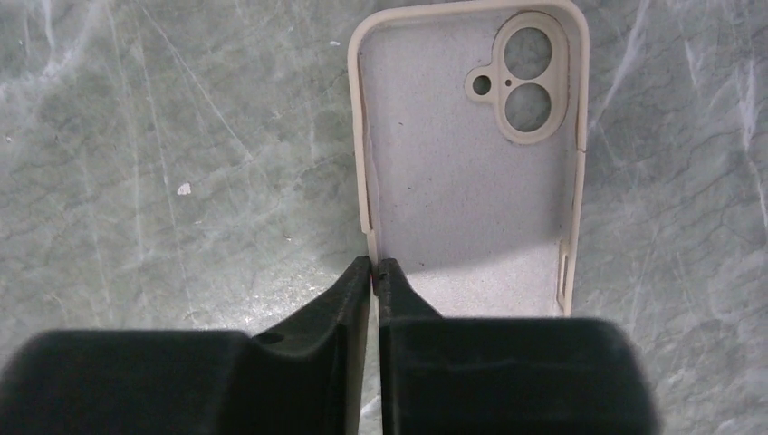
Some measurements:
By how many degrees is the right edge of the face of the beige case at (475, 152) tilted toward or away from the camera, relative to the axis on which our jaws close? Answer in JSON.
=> {"direction": "away", "degrees": 2}
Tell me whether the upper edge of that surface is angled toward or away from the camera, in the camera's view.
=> toward
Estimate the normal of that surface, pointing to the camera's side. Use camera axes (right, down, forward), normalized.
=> (0.01, 0.31, -0.95)
